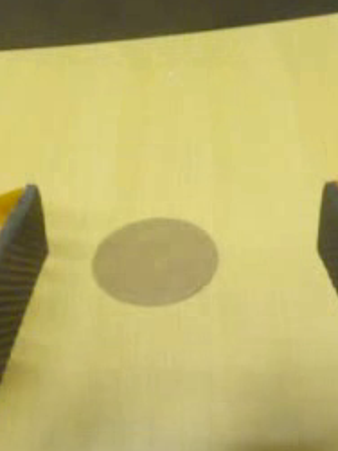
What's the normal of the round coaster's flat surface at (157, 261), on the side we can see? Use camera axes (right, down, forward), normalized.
x=-0.17, y=-0.60, z=-0.78

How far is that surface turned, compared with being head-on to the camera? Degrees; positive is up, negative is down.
33

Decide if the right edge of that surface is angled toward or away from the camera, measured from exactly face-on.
Toward.

